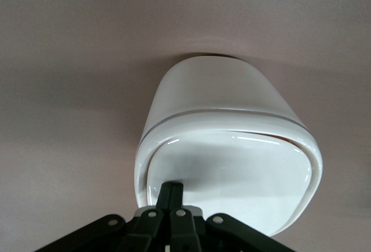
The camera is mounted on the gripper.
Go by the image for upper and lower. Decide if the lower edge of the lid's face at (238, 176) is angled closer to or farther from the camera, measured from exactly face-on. farther
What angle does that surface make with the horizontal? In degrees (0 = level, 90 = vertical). 0 degrees
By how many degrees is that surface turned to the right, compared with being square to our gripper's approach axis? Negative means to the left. -1
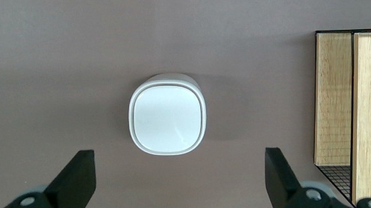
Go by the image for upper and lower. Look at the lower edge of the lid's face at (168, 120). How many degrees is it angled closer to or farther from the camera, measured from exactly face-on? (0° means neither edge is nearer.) farther by 15 degrees
